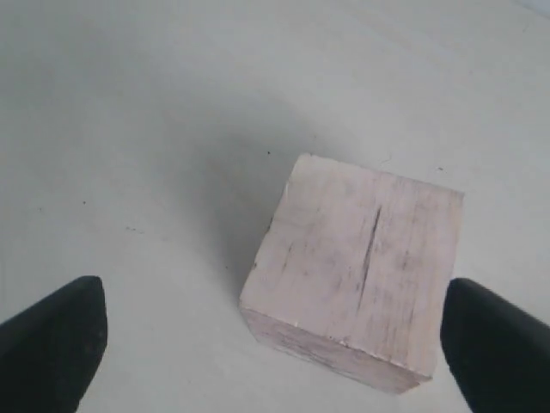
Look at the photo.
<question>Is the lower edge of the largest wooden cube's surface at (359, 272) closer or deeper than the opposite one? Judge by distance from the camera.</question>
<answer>Closer.</answer>
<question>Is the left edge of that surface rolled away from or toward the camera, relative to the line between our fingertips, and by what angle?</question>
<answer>Away by 6 degrees.</answer>
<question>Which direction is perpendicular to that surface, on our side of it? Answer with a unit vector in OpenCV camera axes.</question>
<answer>(-0.07, -0.43, -0.90)</answer>
